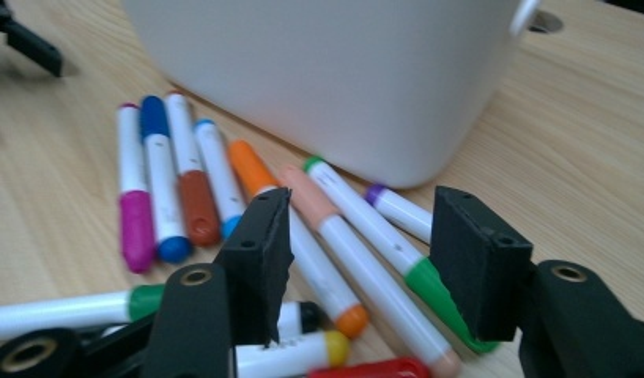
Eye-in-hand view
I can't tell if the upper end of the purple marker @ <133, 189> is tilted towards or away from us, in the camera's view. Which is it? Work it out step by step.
Ends: upper <126, 104>; lower <140, 271>
Axis, lower to upper (right, down, forward): x=-0.39, y=-0.70, z=0.60
Result: away from us

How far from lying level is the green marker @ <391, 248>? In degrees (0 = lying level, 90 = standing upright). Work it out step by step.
Ends: upper <309, 158>; lower <488, 353>
Axis, lower to upper (right, down, forward): x=-0.57, y=-0.65, z=0.50
Up: x=-0.03, y=-0.62, z=-0.79
Result: 1 degree

